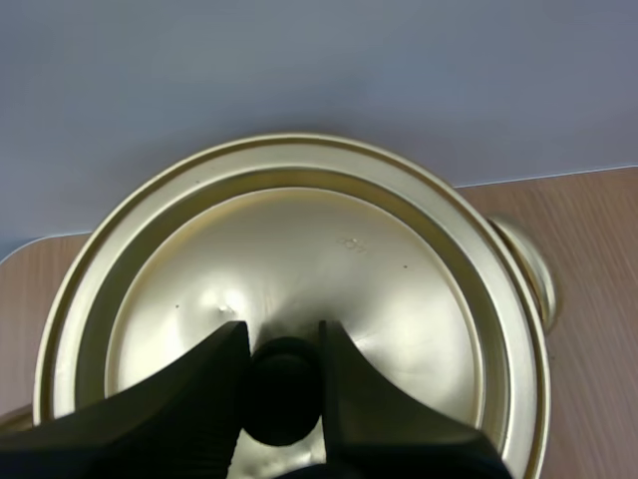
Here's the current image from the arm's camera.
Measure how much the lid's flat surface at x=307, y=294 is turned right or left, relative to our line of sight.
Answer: 5 deg left
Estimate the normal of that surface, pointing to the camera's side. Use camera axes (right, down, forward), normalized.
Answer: (-0.06, -0.17, -0.98)
